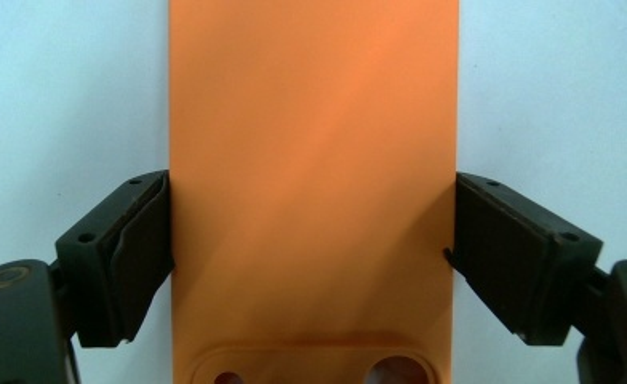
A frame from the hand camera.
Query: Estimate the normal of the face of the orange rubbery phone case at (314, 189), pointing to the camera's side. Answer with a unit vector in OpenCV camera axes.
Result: (0.09, 0.05, -1.00)
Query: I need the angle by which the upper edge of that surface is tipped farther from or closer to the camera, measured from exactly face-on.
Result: Closer to the camera by 3 deg
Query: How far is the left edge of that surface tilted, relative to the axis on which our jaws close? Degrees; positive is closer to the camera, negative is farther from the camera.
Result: 1
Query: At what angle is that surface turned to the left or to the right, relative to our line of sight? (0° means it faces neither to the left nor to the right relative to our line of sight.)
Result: To the right by 5 deg
